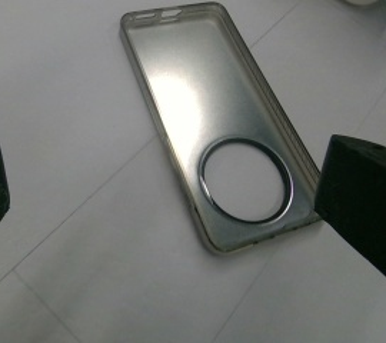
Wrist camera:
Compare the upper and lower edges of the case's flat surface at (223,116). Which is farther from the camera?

the upper edge

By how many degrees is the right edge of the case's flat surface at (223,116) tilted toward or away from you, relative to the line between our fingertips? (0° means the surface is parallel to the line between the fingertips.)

7 degrees away from me

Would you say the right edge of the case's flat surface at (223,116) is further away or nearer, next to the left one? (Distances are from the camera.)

further away

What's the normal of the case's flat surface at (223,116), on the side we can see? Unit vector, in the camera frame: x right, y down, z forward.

[0.26, -0.38, -0.89]

